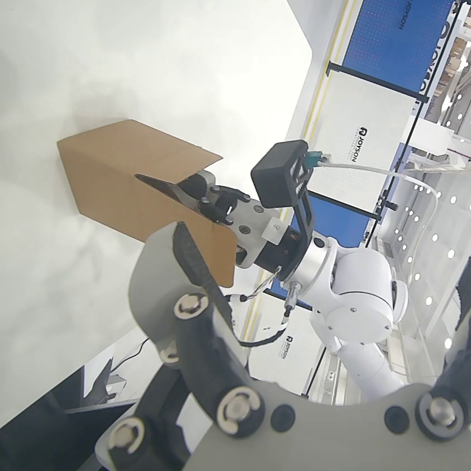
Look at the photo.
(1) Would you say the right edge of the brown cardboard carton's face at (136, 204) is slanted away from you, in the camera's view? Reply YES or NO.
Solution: NO
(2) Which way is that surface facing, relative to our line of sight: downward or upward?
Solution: down
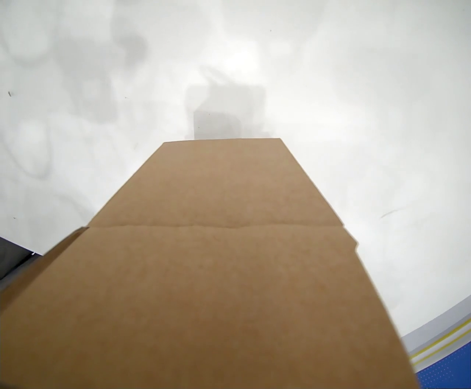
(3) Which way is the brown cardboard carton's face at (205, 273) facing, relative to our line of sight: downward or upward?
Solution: up
